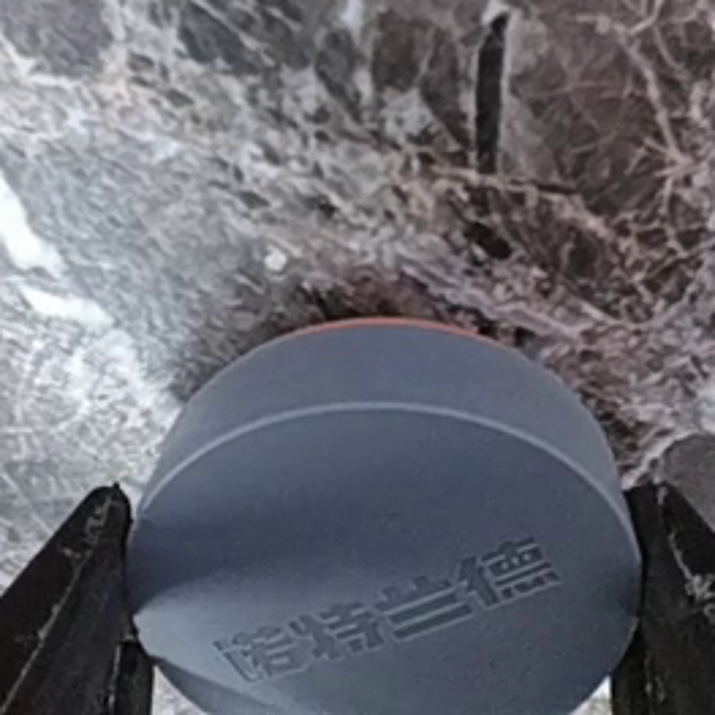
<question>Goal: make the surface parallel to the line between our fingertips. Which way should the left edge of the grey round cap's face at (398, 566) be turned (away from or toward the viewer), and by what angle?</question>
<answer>0 degrees</answer>
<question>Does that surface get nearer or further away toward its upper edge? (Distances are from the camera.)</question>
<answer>Nearer</answer>
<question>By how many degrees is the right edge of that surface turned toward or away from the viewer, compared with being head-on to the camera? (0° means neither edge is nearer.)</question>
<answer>0 degrees</answer>
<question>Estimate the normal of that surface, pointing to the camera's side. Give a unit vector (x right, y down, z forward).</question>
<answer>[-0.03, 0.44, -0.90]</answer>
